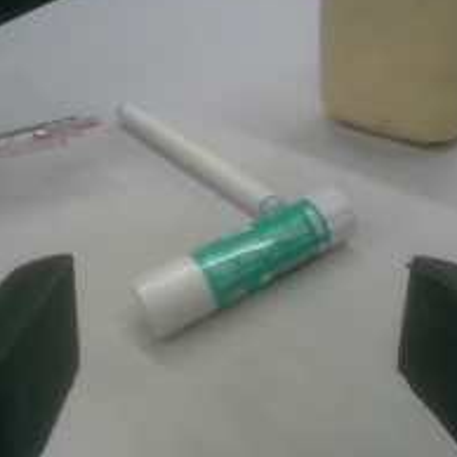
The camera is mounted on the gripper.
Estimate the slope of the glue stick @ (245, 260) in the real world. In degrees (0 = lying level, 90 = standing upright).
0°
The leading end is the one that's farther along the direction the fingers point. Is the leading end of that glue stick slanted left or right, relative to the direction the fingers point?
Right
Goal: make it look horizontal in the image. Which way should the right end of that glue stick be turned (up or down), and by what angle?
Turn it down by 28°
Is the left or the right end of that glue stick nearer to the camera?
Left
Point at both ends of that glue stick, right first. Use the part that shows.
(350, 205) and (144, 313)
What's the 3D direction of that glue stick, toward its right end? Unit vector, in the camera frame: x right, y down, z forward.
x=0.84, y=-0.42, z=0.33
